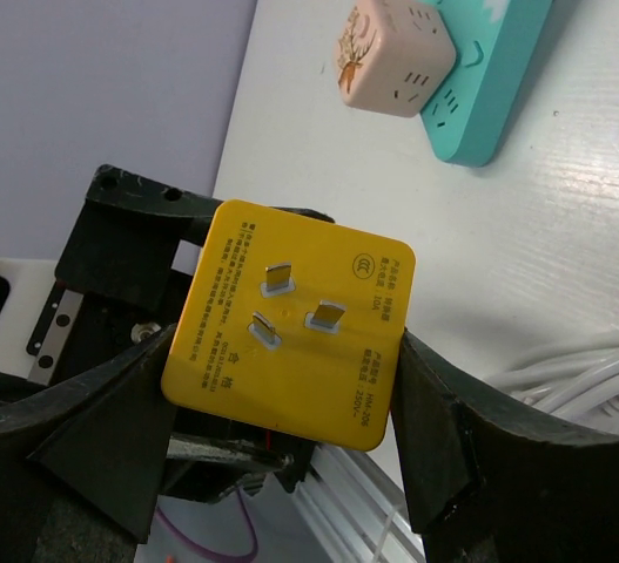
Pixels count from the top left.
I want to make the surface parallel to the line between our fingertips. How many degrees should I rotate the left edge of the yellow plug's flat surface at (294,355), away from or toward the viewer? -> Turn it 4 degrees away from the viewer.
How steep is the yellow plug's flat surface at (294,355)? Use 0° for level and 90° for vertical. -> 59 degrees.
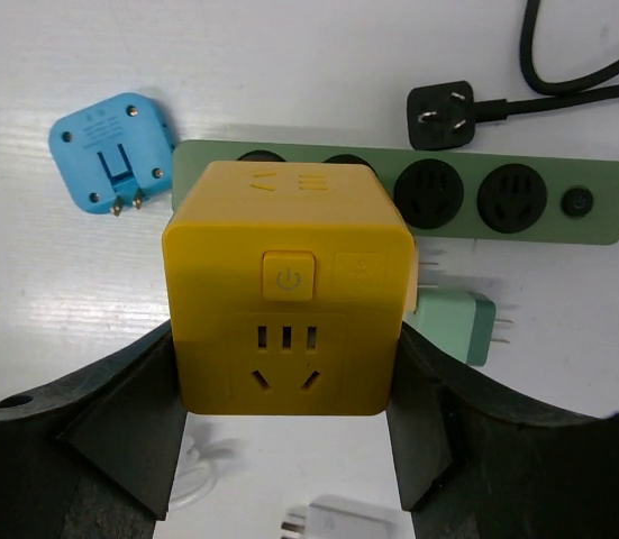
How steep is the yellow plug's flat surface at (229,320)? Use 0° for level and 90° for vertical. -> 13 degrees.
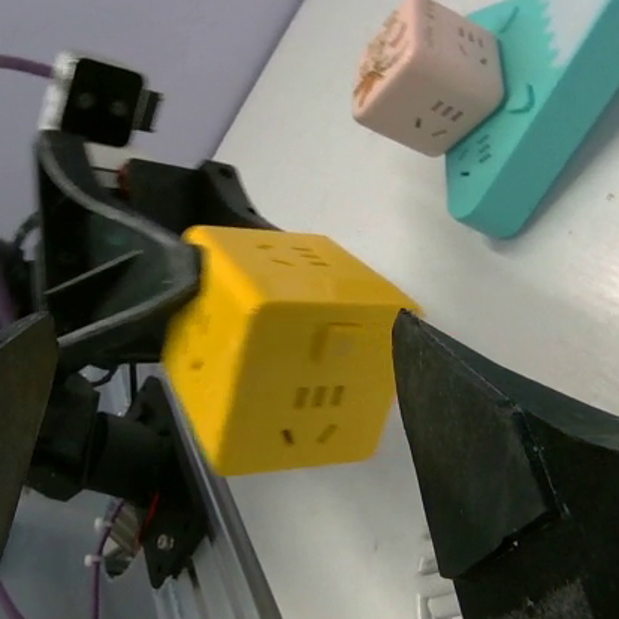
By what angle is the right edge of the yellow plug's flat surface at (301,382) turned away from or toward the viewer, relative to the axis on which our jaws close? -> 19 degrees away.
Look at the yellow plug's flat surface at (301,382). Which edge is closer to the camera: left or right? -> Left.
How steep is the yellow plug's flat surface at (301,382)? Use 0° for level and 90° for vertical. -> 90 degrees.
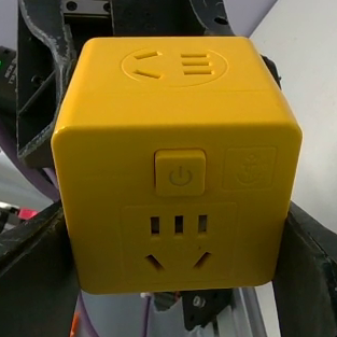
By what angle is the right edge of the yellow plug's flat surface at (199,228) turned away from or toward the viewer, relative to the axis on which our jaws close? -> 6 degrees away.
